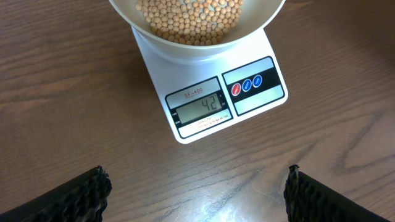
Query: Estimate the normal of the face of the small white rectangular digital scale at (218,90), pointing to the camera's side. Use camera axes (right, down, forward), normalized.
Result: (0.11, -0.02, -0.99)
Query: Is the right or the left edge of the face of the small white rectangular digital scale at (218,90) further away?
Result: Right
